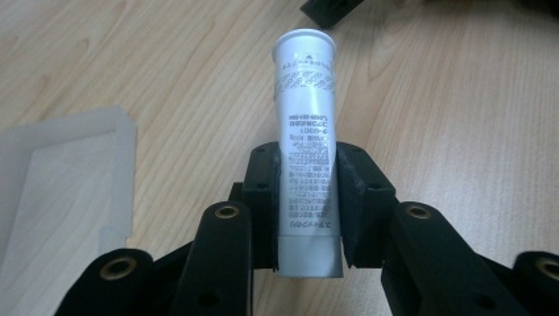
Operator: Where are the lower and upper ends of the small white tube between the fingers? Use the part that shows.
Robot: (x=310, y=277) and (x=302, y=29)
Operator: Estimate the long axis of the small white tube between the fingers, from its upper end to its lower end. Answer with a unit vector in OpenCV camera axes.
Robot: x=0.00, y=0.96, z=-0.28
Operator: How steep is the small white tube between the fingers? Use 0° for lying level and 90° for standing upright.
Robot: 12°
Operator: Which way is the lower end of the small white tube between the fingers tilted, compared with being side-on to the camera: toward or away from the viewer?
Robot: toward
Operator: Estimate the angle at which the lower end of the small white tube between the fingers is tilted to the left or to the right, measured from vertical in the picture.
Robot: right by 2°
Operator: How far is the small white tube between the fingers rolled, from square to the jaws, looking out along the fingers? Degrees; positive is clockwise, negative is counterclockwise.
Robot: -1
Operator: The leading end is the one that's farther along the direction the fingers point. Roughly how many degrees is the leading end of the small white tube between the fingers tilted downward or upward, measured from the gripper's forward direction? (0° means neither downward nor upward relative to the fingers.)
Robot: up by 55°
